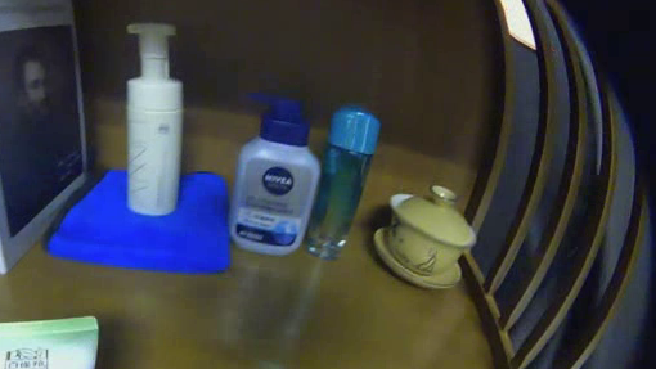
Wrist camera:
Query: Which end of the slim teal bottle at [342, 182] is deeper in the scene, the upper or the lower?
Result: The lower end.
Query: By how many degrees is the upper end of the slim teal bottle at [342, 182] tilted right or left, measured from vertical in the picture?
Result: 14° right.
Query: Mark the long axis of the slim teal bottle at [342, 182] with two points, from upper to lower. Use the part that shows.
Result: [357, 107] and [319, 256]
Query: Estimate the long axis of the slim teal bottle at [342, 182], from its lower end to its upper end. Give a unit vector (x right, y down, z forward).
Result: (0.24, -0.89, -0.38)
